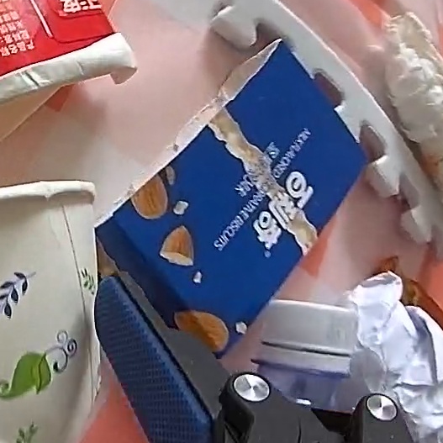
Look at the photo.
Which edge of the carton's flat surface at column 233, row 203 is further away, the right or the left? the right edge
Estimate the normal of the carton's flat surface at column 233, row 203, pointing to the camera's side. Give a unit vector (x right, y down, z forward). (0.53, -0.10, -0.84)
